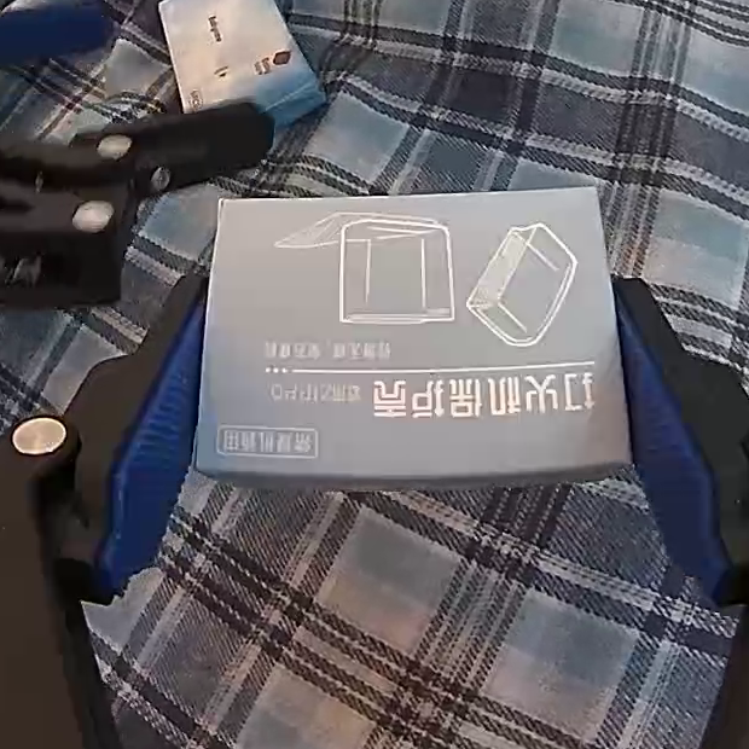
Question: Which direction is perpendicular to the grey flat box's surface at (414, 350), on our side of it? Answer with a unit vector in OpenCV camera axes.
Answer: (-0.04, -0.23, -0.97)

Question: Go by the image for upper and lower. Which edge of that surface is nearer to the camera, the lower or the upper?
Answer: the lower edge

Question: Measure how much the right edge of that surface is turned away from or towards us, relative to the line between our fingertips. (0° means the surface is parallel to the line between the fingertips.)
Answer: 0°

